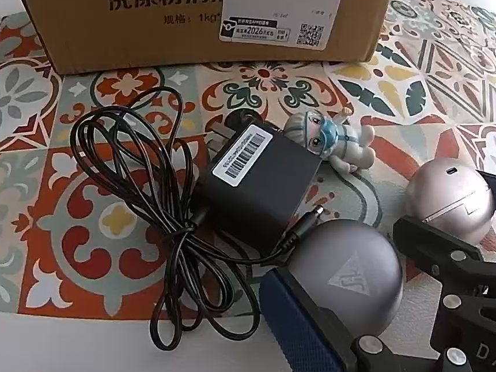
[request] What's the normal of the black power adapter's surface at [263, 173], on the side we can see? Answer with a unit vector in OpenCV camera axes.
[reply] (0.26, -0.57, -0.78)
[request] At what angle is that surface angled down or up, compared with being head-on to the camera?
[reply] Up by 39 deg
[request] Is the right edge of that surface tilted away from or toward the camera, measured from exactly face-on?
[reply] Away
